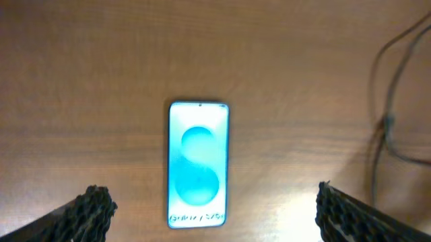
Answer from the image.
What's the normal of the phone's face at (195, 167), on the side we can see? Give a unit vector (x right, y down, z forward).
(0.18, 0.01, -0.98)
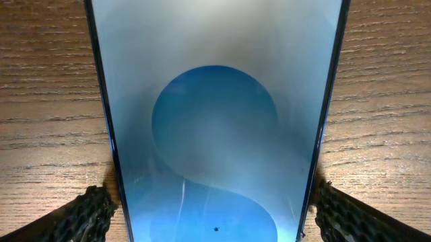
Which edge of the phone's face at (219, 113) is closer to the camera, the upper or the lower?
The upper edge
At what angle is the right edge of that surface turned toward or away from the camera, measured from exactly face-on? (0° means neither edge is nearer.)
Away from the camera by 1 degree
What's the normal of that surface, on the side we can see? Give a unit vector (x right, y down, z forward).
(0.00, 0.32, -0.95)
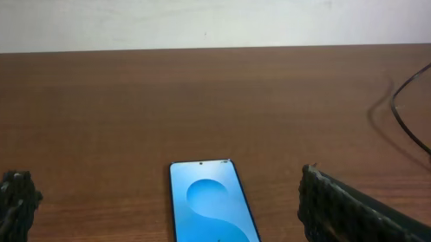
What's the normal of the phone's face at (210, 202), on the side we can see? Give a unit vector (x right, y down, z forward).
(0.09, -0.78, -0.61)
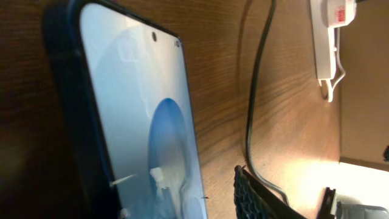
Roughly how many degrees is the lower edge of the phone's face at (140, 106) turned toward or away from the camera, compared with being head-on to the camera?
Toward the camera by 4 degrees
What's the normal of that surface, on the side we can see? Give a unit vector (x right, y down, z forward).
(0.88, -0.04, -0.47)
